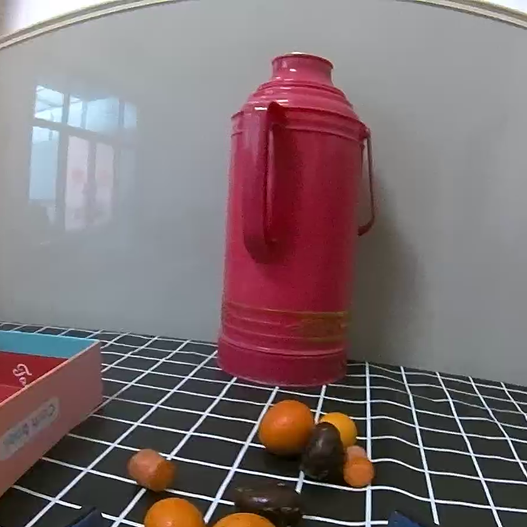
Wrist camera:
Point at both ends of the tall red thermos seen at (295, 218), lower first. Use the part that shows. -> (277, 386) and (309, 53)
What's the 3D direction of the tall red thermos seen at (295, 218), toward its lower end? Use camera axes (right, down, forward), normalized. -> (-0.09, 0.99, 0.09)
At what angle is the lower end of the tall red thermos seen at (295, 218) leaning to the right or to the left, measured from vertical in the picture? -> Left by 6°
